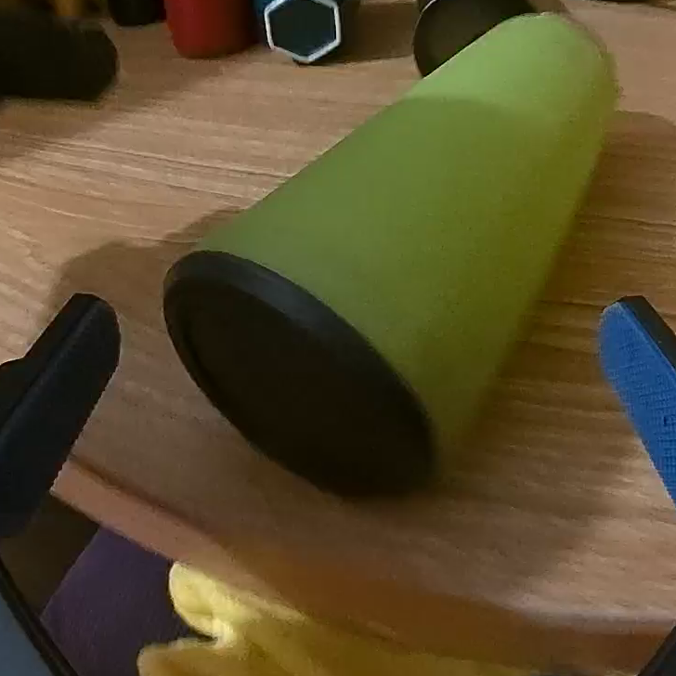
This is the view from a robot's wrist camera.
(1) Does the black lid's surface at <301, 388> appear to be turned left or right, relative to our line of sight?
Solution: left
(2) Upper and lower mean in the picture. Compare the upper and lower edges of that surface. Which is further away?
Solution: lower
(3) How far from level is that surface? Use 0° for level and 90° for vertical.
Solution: 86 deg
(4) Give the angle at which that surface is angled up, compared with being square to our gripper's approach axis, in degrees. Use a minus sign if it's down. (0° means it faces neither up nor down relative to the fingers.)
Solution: -13
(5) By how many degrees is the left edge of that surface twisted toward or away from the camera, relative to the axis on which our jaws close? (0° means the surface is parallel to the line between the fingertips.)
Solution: away by 27 deg
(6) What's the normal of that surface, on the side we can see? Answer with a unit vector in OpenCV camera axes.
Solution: [-0.48, 0.65, -0.58]
